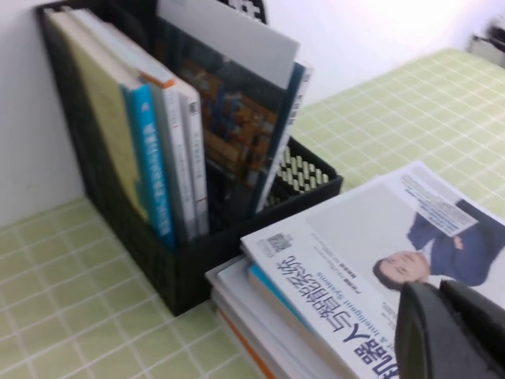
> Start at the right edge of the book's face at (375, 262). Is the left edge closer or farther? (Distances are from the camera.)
Closer.
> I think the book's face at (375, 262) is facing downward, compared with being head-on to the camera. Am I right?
No.
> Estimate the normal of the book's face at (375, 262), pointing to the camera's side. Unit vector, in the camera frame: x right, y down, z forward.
[0.09, -0.75, -0.65]
